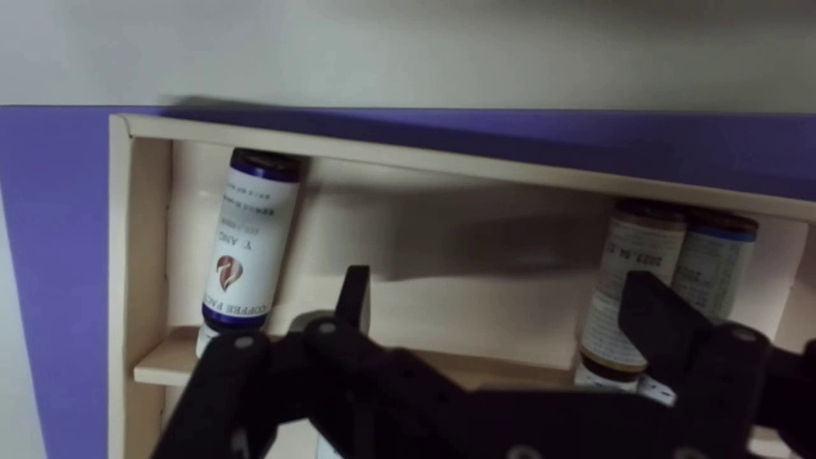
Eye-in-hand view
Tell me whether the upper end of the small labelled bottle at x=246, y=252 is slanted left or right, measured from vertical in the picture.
Right

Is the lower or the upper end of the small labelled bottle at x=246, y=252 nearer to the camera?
Upper

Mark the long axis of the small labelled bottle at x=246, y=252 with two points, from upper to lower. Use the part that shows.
x=269, y=151 and x=221, y=359

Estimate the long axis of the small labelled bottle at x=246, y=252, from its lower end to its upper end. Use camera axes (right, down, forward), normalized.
(0.28, -0.94, -0.20)

